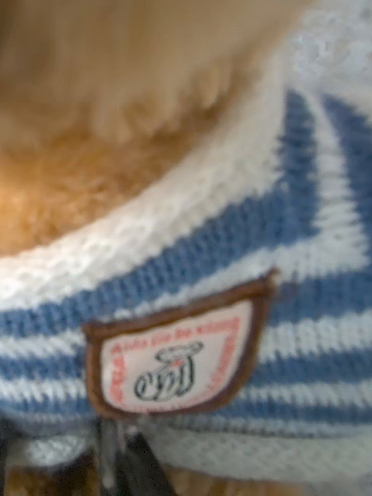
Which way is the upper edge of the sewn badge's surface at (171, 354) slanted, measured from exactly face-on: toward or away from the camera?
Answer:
toward
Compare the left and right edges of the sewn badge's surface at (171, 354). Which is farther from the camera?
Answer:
right
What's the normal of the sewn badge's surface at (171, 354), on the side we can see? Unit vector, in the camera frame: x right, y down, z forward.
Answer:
[0.42, 0.46, -0.78]
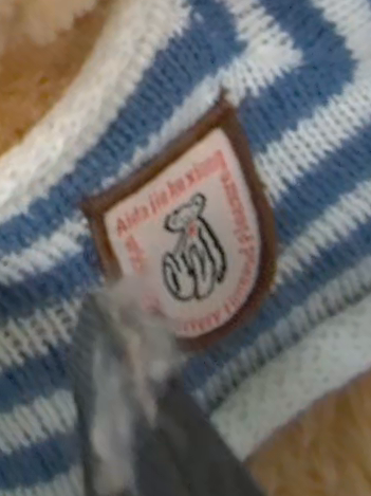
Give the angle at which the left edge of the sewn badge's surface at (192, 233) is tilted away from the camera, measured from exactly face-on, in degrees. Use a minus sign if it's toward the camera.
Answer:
-32
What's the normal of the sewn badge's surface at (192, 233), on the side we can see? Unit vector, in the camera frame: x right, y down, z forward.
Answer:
[0.48, 0.39, -0.79]
